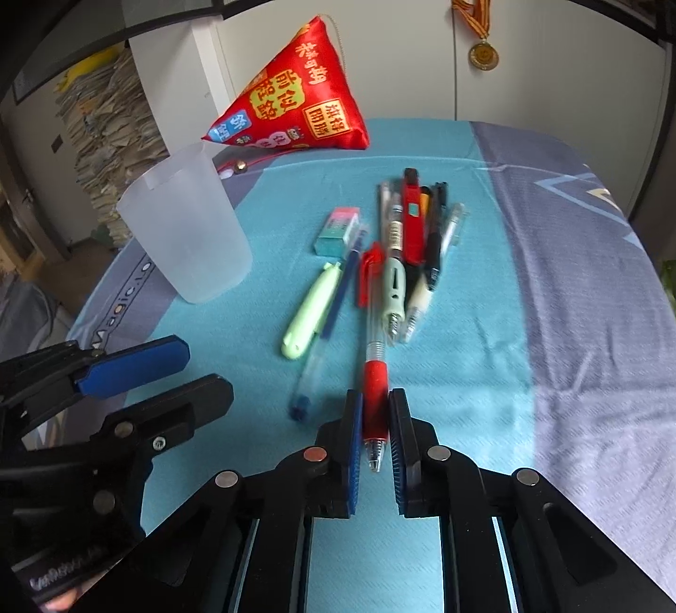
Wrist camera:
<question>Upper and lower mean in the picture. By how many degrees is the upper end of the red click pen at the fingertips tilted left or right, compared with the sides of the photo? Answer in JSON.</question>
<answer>{"direction": "left", "degrees": 2}</answer>
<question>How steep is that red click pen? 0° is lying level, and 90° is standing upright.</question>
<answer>6°</answer>
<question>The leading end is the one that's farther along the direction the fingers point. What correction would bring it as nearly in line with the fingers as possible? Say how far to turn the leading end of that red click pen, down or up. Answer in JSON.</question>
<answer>{"turn": "down", "degrees": 35}</answer>
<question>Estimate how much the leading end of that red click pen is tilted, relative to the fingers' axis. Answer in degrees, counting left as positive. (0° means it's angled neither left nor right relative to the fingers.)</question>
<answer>2</answer>
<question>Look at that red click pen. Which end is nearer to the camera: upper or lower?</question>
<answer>the lower end</answer>
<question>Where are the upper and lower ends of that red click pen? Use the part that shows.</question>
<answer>(370, 242) and (378, 471)</answer>
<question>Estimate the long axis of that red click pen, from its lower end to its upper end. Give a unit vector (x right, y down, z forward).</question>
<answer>[0.05, -0.73, 0.68]</answer>
